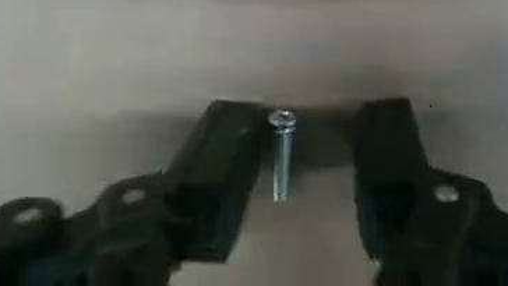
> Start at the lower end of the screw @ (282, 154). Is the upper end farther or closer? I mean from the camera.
closer
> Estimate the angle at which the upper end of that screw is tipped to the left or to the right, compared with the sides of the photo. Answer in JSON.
{"direction": "right", "degrees": 3}
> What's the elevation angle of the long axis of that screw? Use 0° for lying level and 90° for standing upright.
2 degrees
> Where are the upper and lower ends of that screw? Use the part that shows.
(285, 109) and (280, 201)
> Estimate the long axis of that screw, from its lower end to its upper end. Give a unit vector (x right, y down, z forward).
(0.02, -0.89, -0.46)
